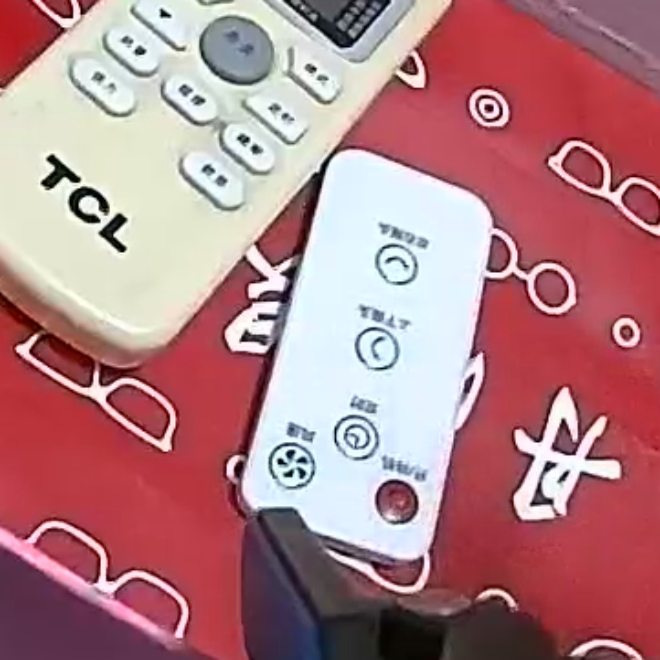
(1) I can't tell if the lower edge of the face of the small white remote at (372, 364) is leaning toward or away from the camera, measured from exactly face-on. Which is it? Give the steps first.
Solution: Normal (right, down, forward): (0.35, -0.36, -0.87)
Result: Toward
